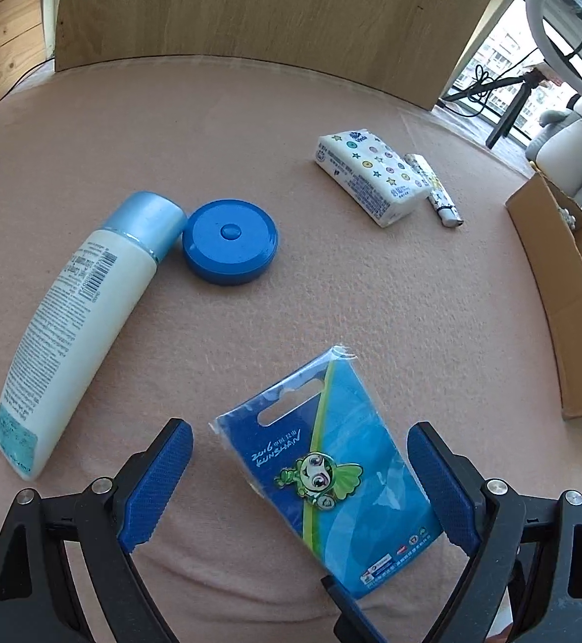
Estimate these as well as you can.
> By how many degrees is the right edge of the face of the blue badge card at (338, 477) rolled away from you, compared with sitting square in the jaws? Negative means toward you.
10
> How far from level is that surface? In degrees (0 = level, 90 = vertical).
8 degrees
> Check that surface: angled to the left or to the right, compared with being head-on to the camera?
To the right
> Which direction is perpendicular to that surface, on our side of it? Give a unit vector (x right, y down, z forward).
x=0.16, y=-0.27, z=-0.95
